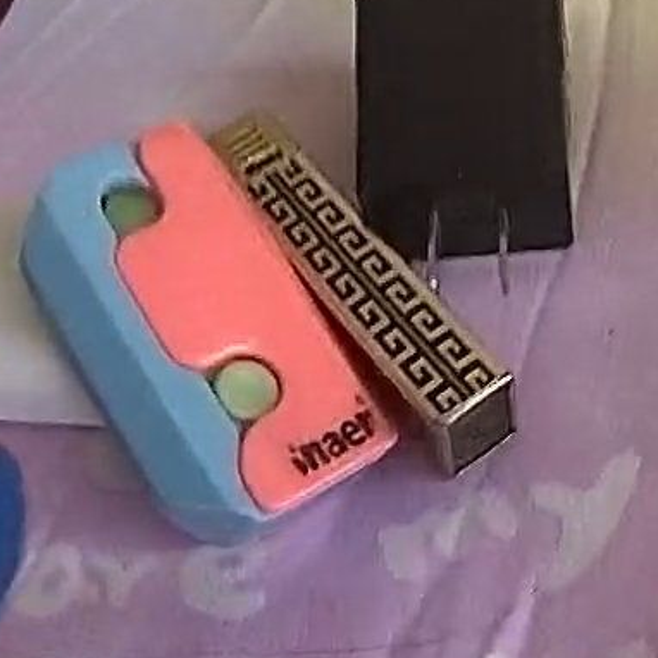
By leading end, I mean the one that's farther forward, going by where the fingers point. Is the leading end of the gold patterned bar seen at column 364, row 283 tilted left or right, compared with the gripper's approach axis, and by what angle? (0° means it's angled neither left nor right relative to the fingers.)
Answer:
35° left
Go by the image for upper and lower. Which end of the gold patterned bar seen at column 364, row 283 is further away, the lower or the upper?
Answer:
The upper end
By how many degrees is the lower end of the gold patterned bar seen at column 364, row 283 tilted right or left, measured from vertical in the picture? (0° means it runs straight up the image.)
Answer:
40° right
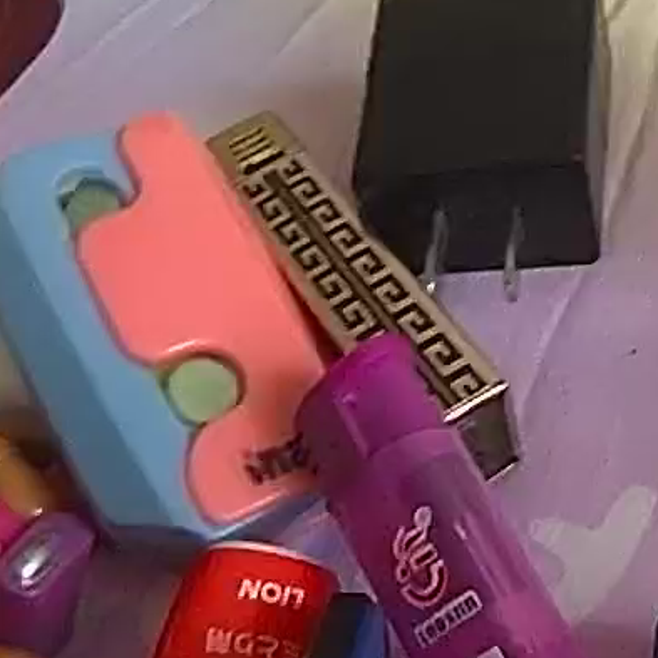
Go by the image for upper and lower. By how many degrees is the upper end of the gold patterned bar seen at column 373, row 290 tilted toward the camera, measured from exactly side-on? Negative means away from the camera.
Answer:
-43
